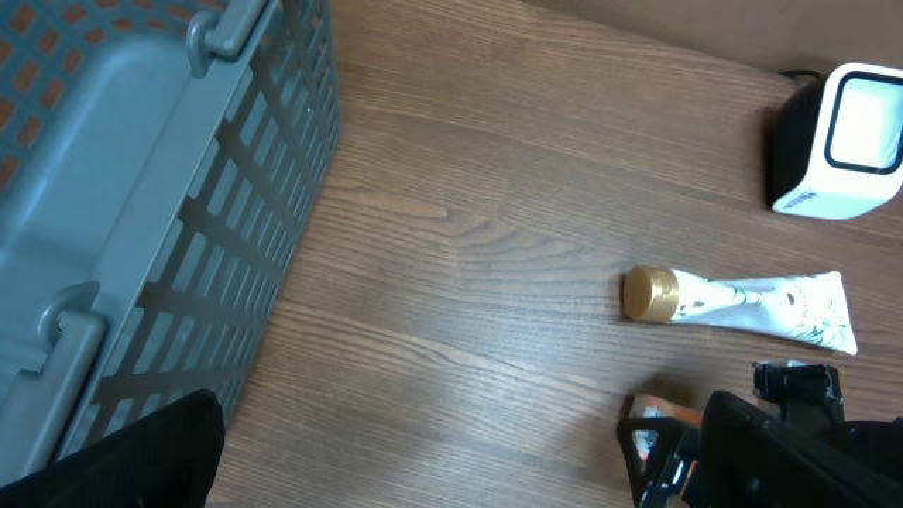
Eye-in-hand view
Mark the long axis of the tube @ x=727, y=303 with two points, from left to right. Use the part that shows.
x=623, y=293 and x=858, y=315
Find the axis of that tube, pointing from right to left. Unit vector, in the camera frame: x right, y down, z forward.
(-0.99, -0.10, -0.09)
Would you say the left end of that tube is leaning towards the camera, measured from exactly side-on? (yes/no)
Yes.
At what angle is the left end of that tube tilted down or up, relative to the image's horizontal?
5 degrees up.
